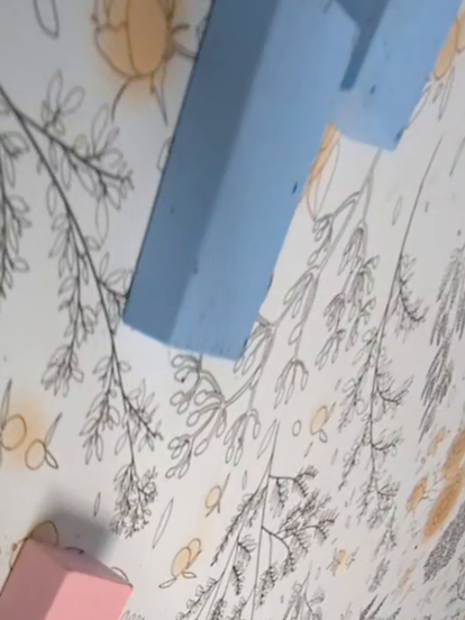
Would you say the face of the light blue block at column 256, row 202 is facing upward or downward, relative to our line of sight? downward
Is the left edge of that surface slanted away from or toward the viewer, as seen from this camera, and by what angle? 55° toward the viewer
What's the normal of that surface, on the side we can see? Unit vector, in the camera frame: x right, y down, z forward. [0.78, 0.30, -0.55]
